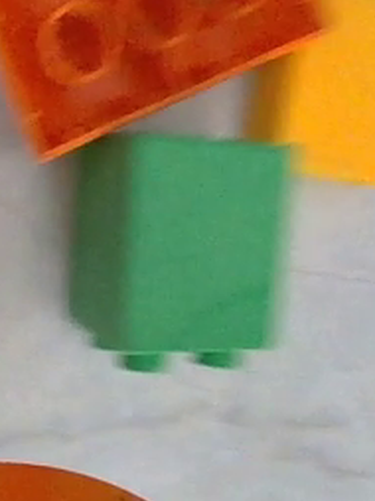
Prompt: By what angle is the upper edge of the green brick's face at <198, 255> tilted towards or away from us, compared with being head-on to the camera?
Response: towards by 9 deg

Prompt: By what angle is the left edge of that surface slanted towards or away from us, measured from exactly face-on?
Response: towards by 26 deg

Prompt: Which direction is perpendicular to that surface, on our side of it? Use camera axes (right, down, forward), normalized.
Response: (0.42, 0.13, -0.90)

